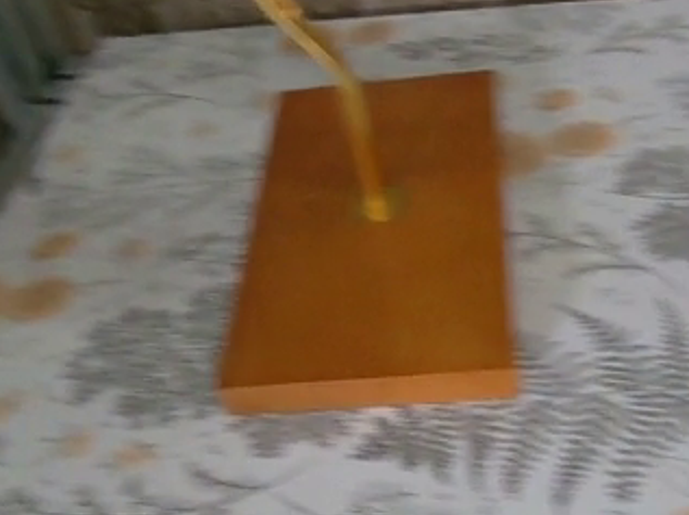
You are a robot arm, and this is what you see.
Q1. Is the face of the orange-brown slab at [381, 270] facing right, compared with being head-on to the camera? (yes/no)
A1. No.

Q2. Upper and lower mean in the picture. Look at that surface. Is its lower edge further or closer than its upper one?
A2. Closer.

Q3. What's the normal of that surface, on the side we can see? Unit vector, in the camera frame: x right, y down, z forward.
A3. [-0.19, -0.73, -0.66]

